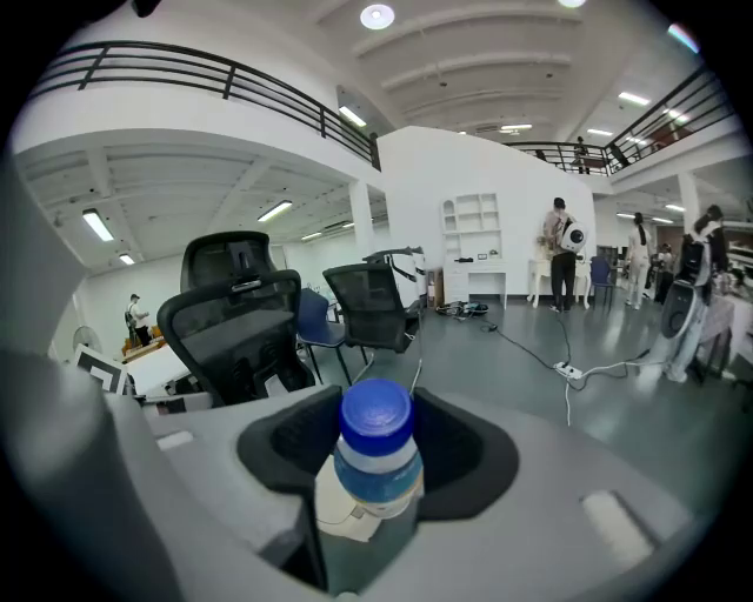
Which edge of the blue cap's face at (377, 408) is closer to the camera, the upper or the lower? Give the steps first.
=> Normal (right, down, forward): [0.00, -0.78, -0.63]
Result: The lower edge
